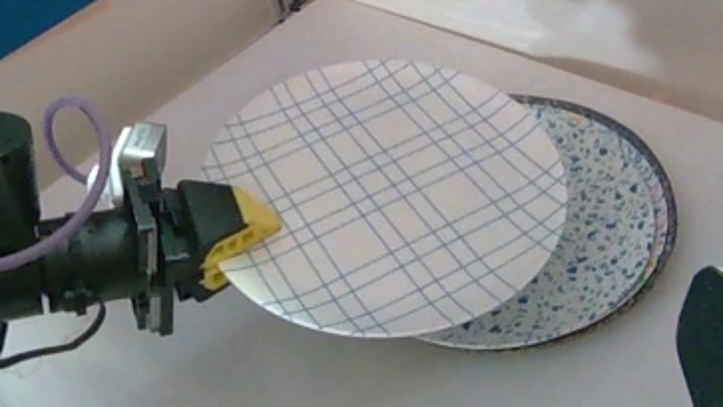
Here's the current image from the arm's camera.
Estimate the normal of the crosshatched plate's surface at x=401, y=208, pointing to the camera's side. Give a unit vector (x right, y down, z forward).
(-0.07, -0.66, -0.75)
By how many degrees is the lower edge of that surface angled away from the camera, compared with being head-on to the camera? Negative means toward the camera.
-41
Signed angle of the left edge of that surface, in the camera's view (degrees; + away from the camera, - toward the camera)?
3
